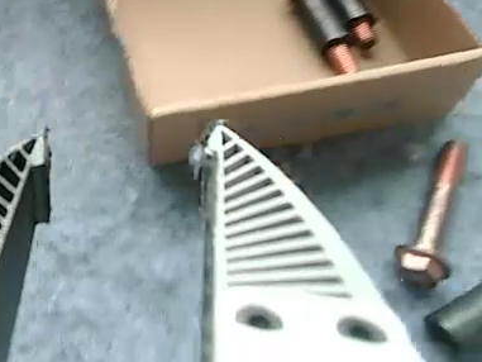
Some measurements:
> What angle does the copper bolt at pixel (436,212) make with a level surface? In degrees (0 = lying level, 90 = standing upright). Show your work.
Ends: upper (456,140); lower (416,285)
Axis, lower to upper (right, down, forward): [0.41, -0.73, 0.55]
Up: [0.13, -0.44, -0.89]
Result: 7°
